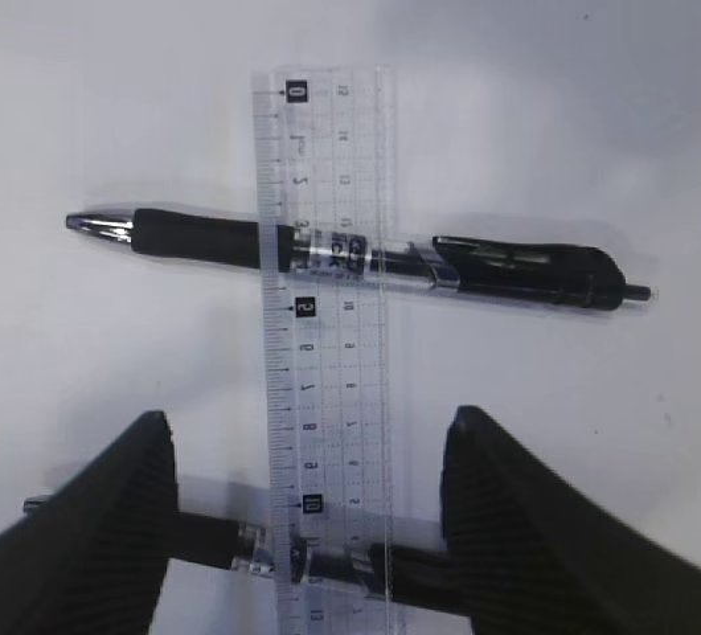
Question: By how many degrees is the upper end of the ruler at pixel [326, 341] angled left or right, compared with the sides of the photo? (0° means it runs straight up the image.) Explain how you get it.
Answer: Ends: upper [325, 69]; lower [327, 634]
Result: 0°

